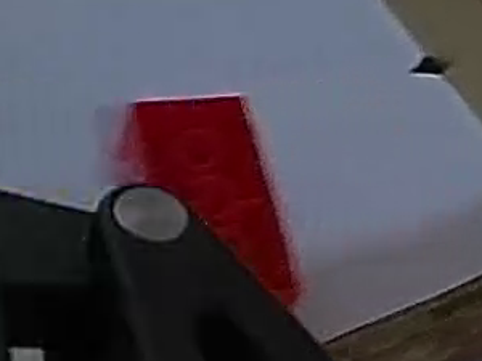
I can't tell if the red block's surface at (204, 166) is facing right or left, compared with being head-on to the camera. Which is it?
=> right
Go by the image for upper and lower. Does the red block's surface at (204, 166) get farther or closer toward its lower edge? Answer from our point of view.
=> closer
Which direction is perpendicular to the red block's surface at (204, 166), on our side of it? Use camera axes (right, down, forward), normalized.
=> (0.25, -0.66, -0.70)
